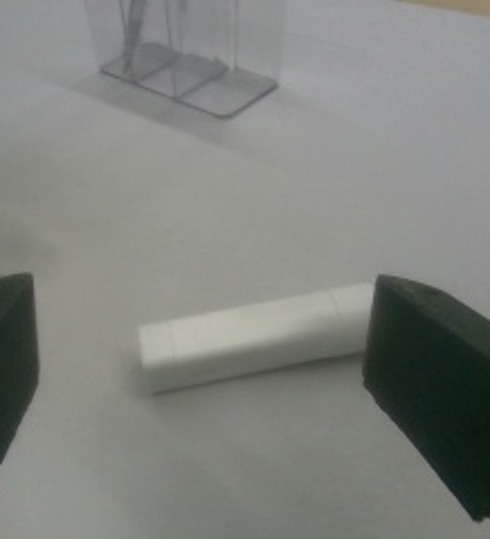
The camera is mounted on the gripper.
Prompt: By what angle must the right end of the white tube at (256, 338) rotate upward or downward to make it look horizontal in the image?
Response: Turn it down by 12 degrees.

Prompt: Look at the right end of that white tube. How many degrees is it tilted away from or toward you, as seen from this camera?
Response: Away by 9 degrees.

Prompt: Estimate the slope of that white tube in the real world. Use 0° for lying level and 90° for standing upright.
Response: 3 degrees.

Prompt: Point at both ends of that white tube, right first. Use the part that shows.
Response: (379, 312) and (142, 362)

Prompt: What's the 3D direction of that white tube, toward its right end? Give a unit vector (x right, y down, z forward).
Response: x=0.97, y=-0.21, z=0.16

